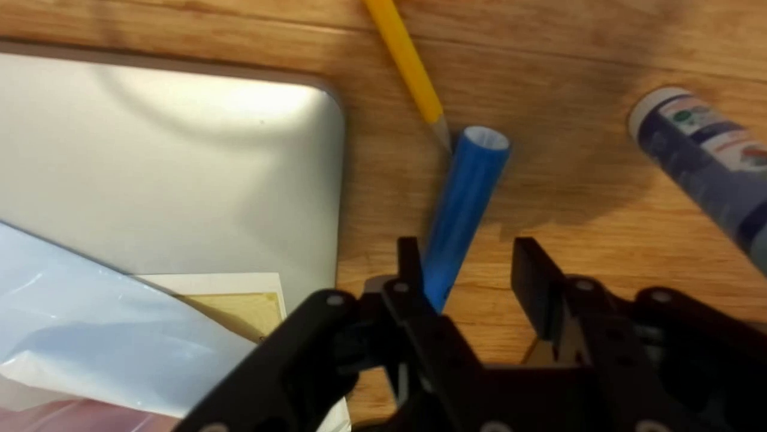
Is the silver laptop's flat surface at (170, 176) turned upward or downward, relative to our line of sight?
downward
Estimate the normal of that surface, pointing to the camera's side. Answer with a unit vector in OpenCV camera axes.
[0.04, 0.57, -0.82]
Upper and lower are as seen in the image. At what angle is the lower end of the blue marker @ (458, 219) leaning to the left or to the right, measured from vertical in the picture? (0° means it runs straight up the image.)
20° to the left
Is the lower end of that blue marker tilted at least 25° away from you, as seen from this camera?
yes
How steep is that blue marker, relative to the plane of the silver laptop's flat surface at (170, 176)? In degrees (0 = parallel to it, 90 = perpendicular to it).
2°
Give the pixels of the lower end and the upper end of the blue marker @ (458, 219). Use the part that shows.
(425, 306) and (491, 129)
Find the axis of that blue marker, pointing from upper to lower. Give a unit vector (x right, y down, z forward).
[-0.19, 0.79, 0.58]
